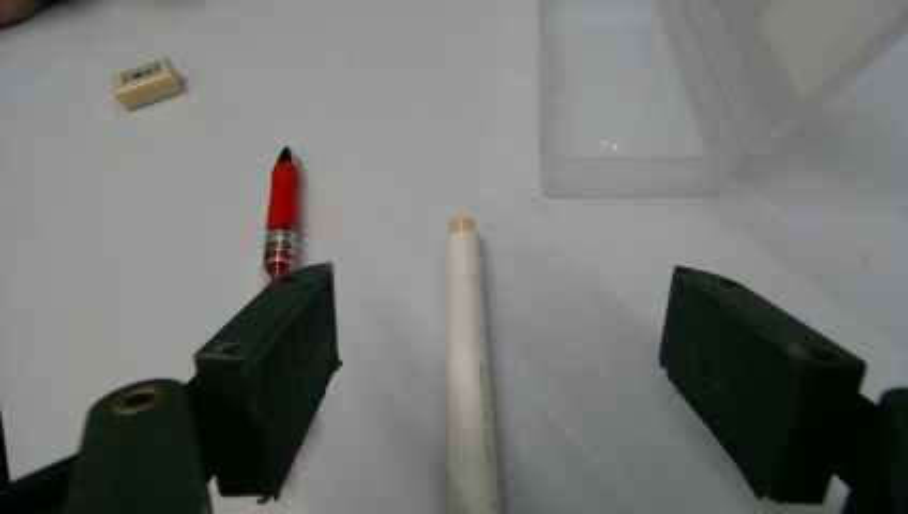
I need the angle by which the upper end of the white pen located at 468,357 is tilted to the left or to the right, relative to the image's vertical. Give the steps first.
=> Ends: upper 462,219; lower 474,513
Result: 2° to the left
